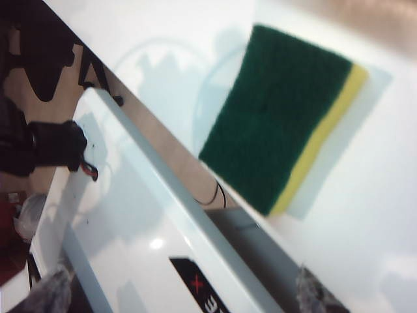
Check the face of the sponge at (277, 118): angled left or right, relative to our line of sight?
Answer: left
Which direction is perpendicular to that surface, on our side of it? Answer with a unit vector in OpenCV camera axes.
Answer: (-0.67, 0.02, -0.74)
